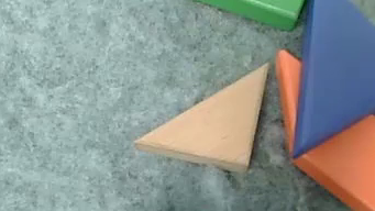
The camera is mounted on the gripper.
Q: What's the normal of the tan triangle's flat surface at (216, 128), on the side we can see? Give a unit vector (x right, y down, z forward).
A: (-0.08, -0.45, -0.89)
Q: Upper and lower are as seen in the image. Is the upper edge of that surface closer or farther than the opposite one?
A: farther
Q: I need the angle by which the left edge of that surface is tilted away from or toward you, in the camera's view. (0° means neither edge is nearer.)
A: 1 degree away
